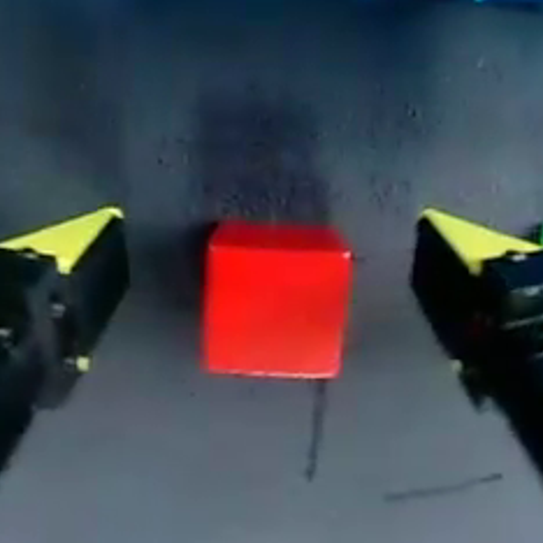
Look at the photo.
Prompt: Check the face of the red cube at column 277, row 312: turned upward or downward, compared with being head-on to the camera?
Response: downward

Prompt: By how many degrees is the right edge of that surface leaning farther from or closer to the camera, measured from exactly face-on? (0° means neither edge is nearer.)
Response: 2 degrees farther from the camera

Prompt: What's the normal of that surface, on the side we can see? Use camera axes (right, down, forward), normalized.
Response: x=0.03, y=0.27, z=-0.96

